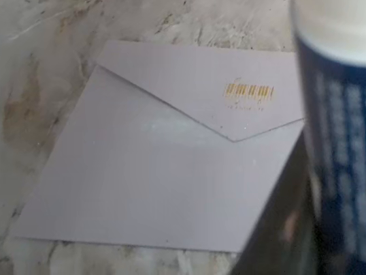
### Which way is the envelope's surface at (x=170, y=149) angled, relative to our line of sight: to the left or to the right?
To the left.

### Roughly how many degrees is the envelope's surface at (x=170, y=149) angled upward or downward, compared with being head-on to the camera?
Upward by 21°.

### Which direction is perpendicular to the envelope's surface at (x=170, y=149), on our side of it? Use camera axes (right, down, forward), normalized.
(-0.29, -0.35, -0.89)

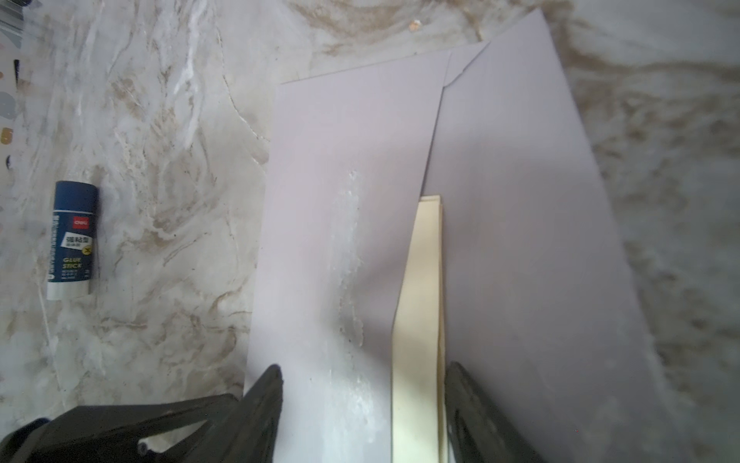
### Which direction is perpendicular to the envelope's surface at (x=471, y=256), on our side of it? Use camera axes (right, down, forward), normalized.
(-0.43, -0.06, -0.90)

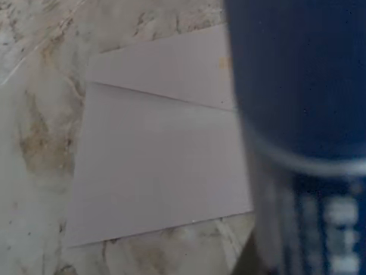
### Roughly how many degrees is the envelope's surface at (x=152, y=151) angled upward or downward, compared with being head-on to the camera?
Upward by 15°.

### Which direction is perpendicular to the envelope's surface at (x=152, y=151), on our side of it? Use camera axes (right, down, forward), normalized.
(-0.50, -0.23, -0.84)

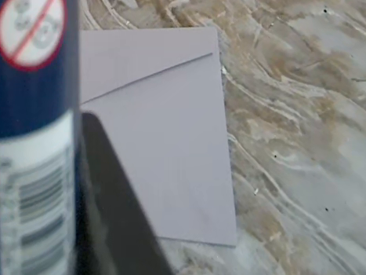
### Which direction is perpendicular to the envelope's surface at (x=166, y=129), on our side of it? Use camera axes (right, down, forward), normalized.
(-0.09, -0.31, -0.94)

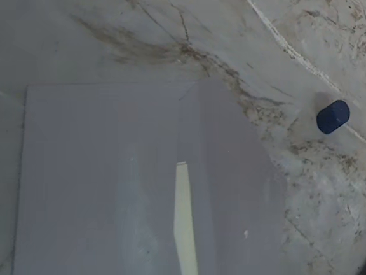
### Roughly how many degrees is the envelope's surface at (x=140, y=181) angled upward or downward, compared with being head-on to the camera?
Upward by 21°.

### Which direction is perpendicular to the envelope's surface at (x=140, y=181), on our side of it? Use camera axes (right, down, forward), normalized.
(0.49, -0.36, -0.80)

